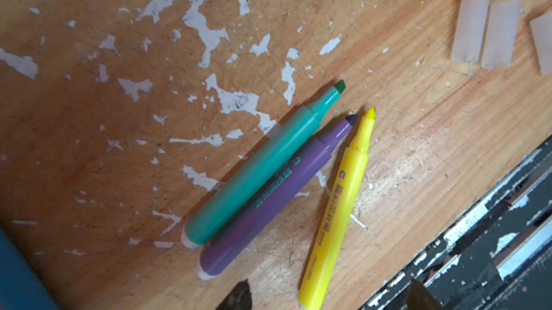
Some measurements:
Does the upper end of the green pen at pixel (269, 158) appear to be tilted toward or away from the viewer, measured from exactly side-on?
Toward.
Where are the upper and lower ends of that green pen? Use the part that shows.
(344, 82) and (184, 245)
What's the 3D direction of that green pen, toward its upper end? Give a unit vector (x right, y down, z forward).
(0.71, -0.70, -0.09)
